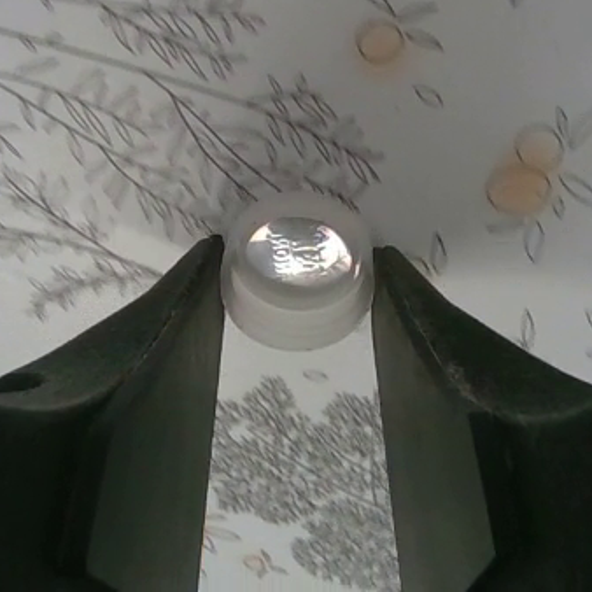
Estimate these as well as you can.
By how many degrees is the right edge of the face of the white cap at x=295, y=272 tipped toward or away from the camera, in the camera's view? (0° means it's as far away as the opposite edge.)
2 degrees toward the camera
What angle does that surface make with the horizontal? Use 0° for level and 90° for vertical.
1 degree
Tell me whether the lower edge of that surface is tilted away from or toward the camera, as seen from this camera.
away from the camera
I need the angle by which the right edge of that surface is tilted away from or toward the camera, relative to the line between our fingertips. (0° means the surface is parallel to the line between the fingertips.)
1 degree toward the camera
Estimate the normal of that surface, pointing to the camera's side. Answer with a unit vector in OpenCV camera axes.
(-0.03, 0.59, -0.81)
